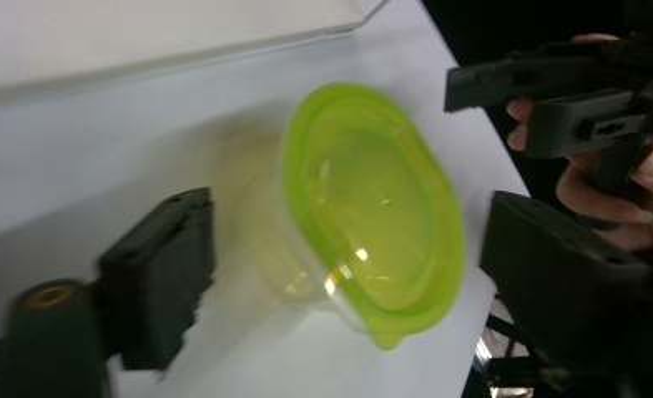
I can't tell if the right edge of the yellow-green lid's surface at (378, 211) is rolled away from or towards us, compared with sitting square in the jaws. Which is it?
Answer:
away from us
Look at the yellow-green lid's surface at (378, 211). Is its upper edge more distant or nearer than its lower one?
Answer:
more distant
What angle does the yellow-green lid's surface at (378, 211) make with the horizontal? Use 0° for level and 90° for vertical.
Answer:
2 deg
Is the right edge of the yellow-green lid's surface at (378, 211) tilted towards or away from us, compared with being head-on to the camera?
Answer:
away from us
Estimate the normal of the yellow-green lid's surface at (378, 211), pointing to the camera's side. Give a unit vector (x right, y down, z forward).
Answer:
(0.63, -0.31, -0.71)
